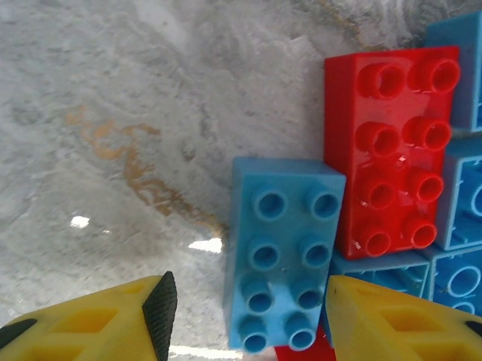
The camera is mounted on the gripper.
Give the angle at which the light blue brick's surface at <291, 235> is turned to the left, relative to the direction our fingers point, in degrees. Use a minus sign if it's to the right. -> -8
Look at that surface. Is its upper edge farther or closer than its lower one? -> closer
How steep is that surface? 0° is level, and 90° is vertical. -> 3 deg
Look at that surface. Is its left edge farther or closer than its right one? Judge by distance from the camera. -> closer
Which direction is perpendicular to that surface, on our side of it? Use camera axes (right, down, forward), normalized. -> (0.12, 0.28, -0.95)
